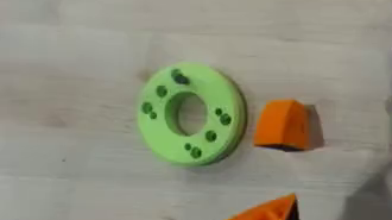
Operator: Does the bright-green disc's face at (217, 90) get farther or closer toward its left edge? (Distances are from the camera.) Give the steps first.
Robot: Normal (right, down, forward): x=-0.43, y=-0.13, z=-0.89
Result: Farther.
